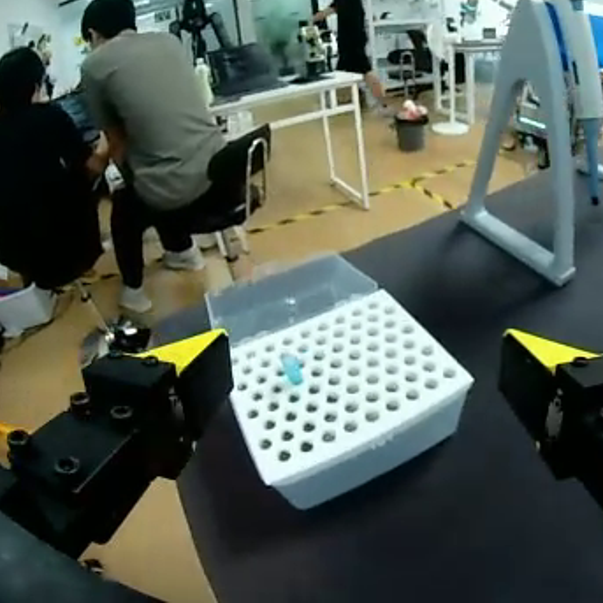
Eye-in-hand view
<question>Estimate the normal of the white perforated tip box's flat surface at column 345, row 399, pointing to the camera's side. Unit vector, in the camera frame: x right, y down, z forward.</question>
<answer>x=-0.16, y=-0.74, z=-0.65</answer>
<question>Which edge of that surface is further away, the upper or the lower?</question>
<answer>the upper edge</answer>
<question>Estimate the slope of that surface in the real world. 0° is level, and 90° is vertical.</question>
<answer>2 deg</answer>
